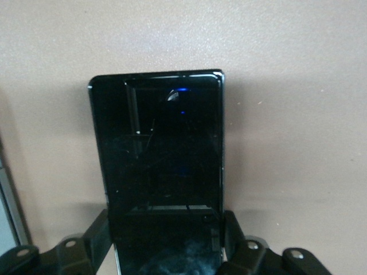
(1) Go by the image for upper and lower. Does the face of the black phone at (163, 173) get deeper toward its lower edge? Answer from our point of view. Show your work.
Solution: Normal (right, down, forward): [-0.02, 0.28, -0.96]
Result: yes
